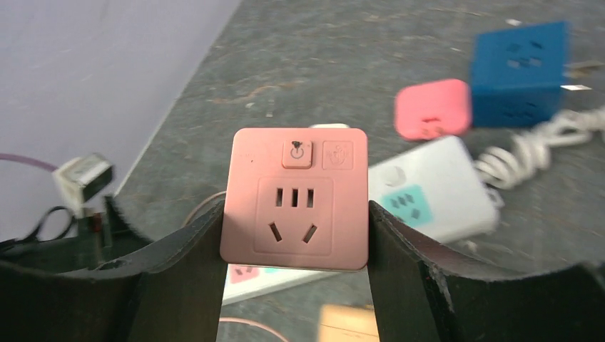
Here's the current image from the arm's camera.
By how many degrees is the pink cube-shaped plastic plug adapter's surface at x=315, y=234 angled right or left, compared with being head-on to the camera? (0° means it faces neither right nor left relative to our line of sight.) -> left by 5 degrees
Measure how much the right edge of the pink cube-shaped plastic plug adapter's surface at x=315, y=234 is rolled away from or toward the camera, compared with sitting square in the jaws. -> toward the camera by 7 degrees
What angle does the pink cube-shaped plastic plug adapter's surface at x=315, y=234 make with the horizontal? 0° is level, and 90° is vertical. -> 25 degrees
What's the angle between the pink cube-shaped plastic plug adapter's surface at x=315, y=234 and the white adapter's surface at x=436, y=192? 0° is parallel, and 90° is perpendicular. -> 25 degrees
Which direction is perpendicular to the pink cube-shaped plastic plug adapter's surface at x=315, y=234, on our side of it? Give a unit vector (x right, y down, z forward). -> x=-0.12, y=-0.22, z=-0.97
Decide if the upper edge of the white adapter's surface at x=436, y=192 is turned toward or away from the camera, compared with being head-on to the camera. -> away from the camera
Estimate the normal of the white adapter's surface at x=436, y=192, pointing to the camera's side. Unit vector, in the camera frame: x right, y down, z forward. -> x=-0.48, y=-0.37, z=-0.79
